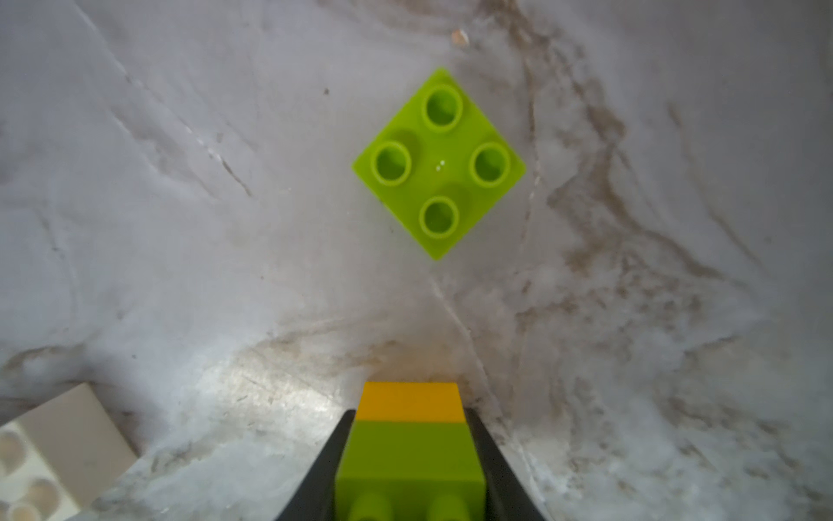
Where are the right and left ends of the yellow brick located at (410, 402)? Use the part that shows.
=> (464, 403) and (356, 401)
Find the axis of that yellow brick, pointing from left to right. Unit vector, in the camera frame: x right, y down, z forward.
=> (1.00, 0.03, 0.06)
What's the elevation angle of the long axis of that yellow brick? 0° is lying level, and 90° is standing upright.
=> 2°
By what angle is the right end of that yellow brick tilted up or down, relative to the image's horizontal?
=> down by 1°
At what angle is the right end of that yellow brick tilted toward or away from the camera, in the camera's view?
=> away from the camera by 3°
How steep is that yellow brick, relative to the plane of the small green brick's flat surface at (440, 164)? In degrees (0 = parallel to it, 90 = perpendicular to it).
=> 2°
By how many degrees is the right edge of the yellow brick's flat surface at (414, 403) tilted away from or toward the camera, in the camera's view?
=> away from the camera by 4°
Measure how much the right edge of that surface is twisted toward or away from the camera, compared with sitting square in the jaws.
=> away from the camera by 1°
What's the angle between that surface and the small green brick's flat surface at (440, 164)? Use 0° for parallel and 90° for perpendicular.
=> 84°
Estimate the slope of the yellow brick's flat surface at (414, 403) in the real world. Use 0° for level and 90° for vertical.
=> 87°
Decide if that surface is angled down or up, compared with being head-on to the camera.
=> up
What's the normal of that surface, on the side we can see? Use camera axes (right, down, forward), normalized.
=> (0.04, -0.99, -0.10)
